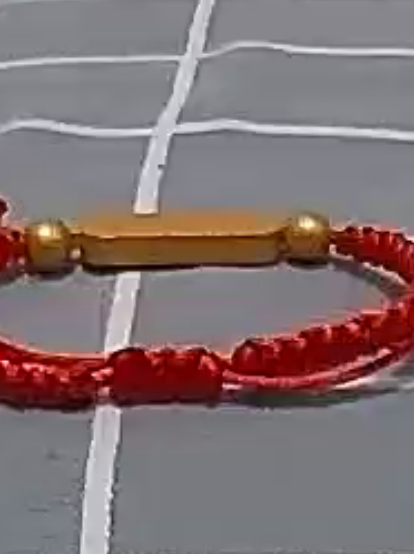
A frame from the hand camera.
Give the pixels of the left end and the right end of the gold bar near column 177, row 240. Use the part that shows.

column 68, row 245 and column 286, row 237

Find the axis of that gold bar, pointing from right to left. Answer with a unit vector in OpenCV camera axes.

x=-1.00, y=0.03, z=0.01

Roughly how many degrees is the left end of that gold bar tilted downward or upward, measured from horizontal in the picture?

2° down.

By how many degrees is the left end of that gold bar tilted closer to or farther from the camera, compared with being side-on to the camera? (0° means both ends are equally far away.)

2° farther.

